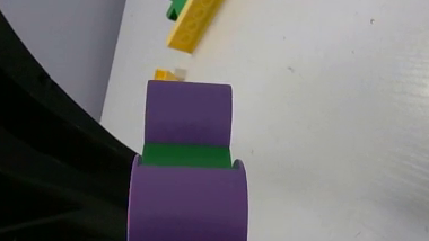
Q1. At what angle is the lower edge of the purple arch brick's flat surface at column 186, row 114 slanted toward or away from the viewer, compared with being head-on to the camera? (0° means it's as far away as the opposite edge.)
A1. toward by 22 degrees

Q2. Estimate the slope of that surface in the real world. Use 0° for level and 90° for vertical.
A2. 64 degrees

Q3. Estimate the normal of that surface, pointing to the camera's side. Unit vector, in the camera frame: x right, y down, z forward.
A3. x=0.15, y=-0.36, z=-0.92

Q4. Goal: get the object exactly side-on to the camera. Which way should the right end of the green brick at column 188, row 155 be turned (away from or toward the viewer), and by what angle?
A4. turn it toward the viewer by 1 degree

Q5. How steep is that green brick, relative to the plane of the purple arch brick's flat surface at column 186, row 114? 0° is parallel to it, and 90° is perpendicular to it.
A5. 3 degrees

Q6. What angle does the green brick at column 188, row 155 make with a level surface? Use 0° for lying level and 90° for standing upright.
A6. 61 degrees

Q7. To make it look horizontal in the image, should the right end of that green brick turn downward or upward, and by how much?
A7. turn it up by 3 degrees

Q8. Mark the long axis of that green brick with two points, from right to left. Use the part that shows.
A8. column 232, row 158 and column 143, row 153

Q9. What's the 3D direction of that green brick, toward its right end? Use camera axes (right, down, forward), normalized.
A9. x=1.00, y=0.06, z=0.07

